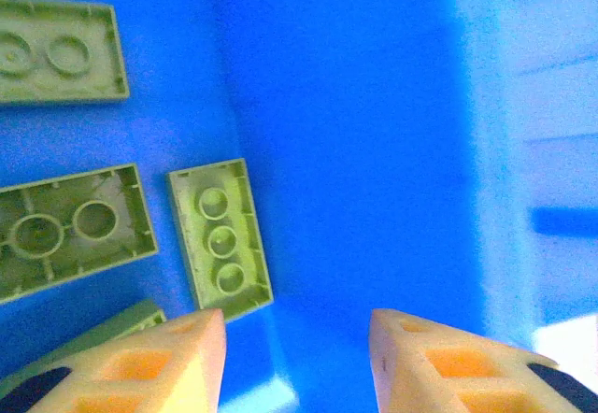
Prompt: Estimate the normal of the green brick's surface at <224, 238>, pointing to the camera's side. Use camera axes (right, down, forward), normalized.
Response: [0.55, 0.04, -0.84]

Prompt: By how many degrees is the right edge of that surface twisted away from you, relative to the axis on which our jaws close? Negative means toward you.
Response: 32

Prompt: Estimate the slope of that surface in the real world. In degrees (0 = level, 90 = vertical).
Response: 1 degree

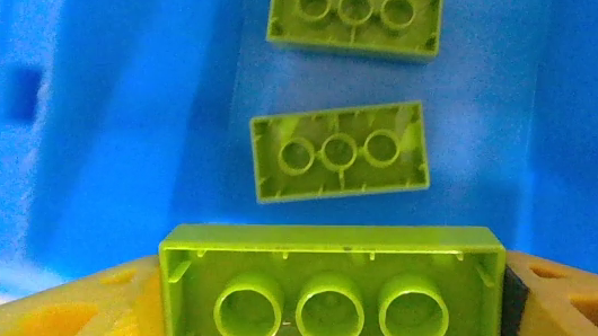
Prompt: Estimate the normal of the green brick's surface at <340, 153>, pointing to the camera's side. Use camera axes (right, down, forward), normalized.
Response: [-0.14, 0.11, -0.98]

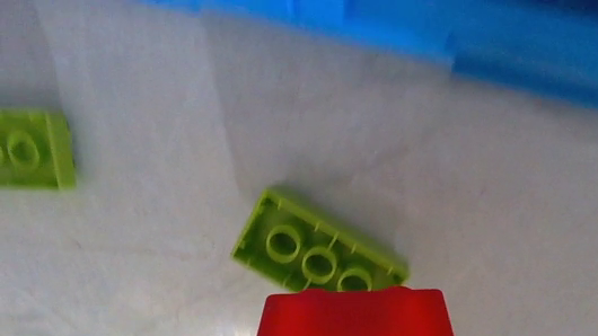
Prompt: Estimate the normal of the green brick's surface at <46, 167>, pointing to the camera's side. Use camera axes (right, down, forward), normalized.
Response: [-0.20, 0.06, -0.98]

